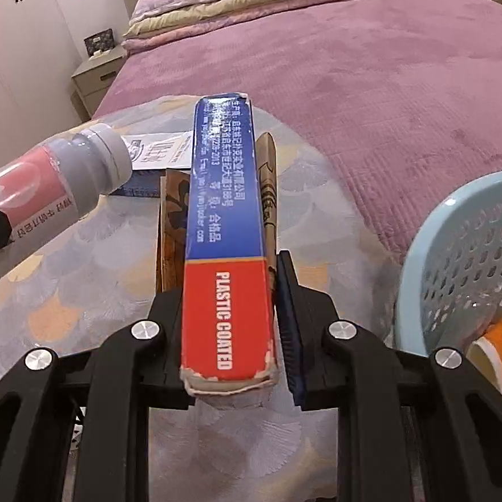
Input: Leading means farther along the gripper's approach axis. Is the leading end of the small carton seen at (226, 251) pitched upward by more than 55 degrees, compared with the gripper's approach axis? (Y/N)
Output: N
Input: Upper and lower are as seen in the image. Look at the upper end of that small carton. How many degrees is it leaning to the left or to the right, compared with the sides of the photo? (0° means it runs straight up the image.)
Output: 0 degrees.
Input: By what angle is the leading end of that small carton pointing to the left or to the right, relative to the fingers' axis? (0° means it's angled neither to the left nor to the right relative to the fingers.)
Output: 2 degrees left.
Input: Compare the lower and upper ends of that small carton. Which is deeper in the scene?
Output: Upper.
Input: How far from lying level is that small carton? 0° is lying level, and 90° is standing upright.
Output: 9 degrees.
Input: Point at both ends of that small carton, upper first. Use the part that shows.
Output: (227, 93) and (227, 407)
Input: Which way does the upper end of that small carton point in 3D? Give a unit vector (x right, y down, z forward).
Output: (-0.04, -0.87, 0.49)
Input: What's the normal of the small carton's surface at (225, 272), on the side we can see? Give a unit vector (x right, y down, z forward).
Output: (0.03, -0.49, -0.87)
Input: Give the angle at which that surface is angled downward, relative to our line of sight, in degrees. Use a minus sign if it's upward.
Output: -26
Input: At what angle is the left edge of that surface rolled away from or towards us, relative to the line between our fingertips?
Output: 1 degree towards.
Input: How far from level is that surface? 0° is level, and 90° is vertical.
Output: 18 degrees.
